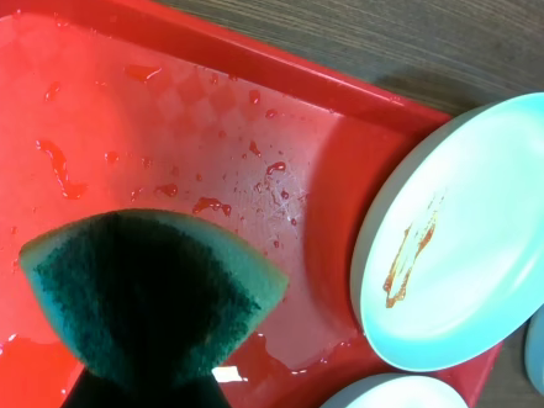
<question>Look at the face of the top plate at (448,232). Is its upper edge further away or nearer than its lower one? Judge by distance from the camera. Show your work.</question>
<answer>Normal (right, down, forward): (0.55, 0.32, -0.78)
Result: Nearer.</answer>
